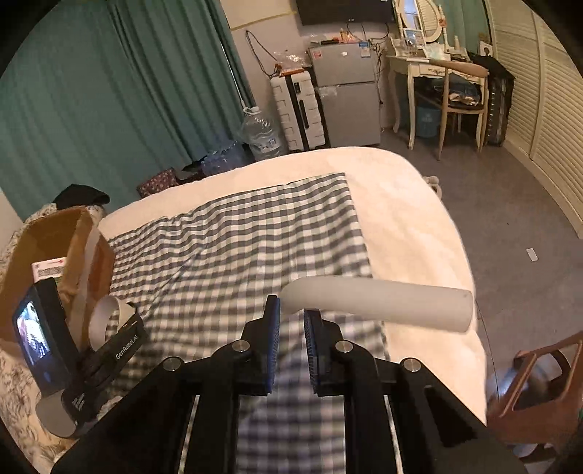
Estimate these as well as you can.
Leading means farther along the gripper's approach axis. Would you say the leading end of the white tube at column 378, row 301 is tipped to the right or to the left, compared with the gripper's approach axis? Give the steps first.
Ends: left column 280, row 284; right column 474, row 311
Axis, right to left (right, down, forward): (-0.90, -0.08, 0.43)
Fingers: (0.00, -0.22, 0.97)
Result: To the left
